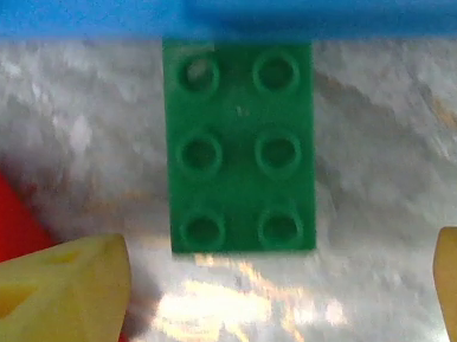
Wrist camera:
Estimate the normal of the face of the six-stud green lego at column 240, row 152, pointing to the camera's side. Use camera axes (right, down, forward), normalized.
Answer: (-0.10, 0.27, -0.96)
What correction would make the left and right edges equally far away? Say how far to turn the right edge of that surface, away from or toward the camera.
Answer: turn it 5° away from the camera
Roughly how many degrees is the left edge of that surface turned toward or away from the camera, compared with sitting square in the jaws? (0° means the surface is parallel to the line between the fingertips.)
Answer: 0°
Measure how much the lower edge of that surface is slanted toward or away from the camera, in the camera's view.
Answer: 13° away
